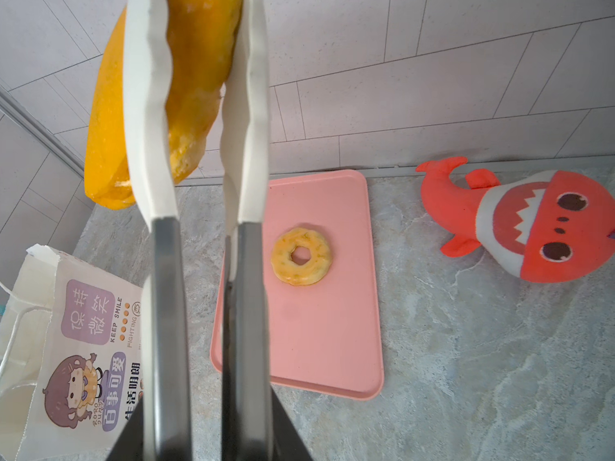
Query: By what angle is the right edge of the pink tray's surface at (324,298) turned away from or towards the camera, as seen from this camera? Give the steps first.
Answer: Normal (right, down, forward): x=-0.12, y=-0.47, z=-0.87
Result: 4 degrees towards
